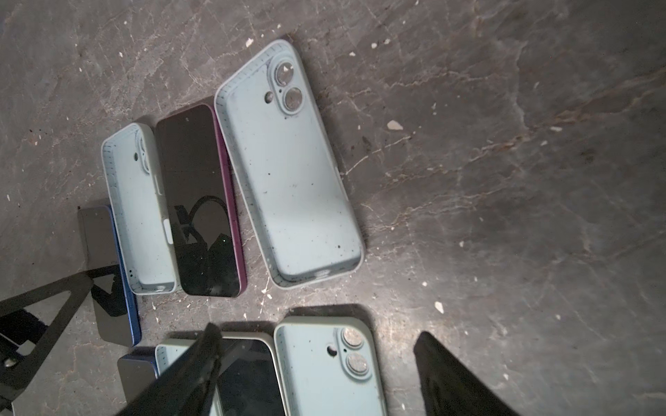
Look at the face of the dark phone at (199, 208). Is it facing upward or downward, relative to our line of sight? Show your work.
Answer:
Normal (right, down, forward): [-0.32, 0.11, -0.94]
Result: downward
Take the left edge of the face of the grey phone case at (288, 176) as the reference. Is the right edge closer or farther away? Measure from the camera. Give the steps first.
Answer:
Normal (right, down, forward): [-0.33, 0.10, -0.94]
Result: closer
